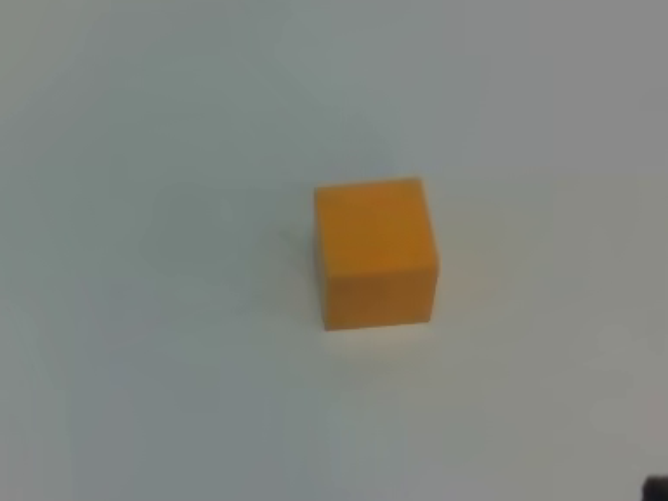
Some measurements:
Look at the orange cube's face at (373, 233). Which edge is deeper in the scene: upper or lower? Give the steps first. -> Normal (right, down, forward): [0.02, -0.55, -0.83]
Result: the upper edge
